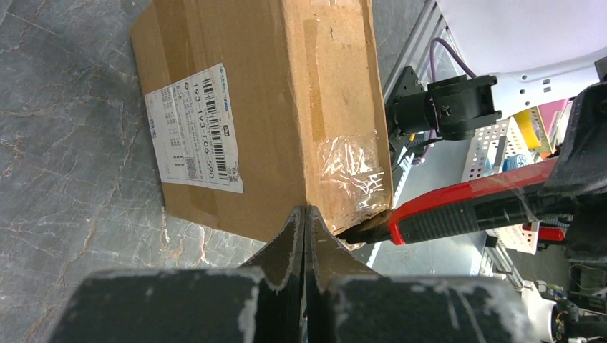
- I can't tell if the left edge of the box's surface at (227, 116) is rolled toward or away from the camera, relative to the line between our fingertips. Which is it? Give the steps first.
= Normal (right, down, forward): [-0.71, 0.20, -0.68]
Line between the fingertips: [1.00, -0.01, -0.01]
Result: Away from the camera
